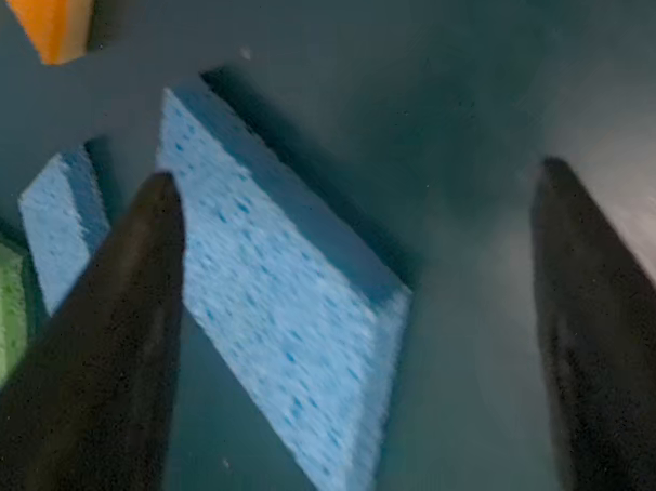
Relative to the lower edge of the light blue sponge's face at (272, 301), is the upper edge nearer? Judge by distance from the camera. yes
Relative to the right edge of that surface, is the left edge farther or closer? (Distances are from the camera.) farther
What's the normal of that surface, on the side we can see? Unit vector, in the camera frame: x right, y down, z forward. (-0.71, 0.40, -0.58)
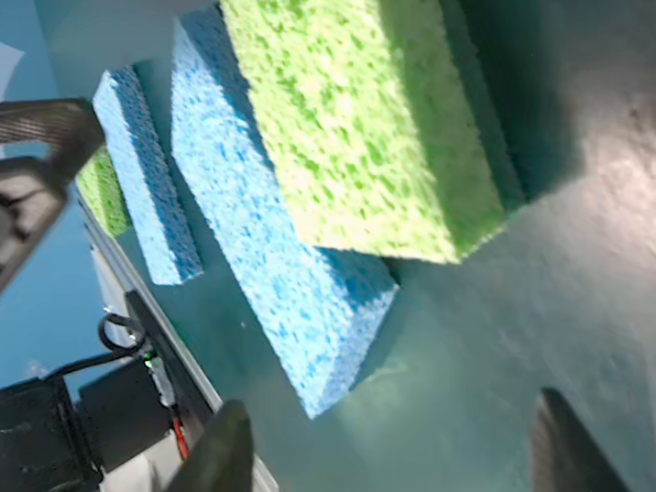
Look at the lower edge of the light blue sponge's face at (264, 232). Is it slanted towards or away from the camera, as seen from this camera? away
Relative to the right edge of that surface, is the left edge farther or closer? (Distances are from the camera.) farther
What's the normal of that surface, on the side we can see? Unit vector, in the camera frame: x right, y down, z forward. (-0.83, 0.37, -0.42)
